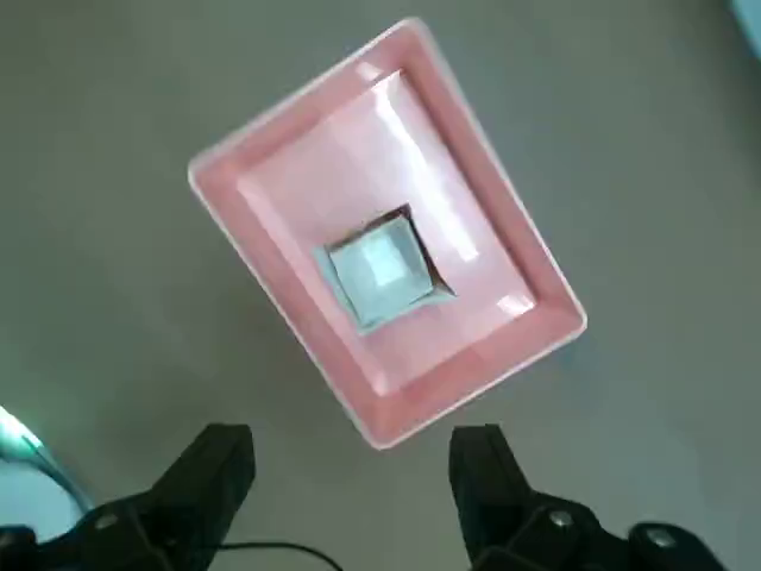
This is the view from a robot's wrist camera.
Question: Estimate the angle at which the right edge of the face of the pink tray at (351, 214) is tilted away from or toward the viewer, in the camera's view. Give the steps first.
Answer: Normal (right, down, forward): x=0.00, y=0.17, z=-0.99
Result: Toward the viewer by 4°.

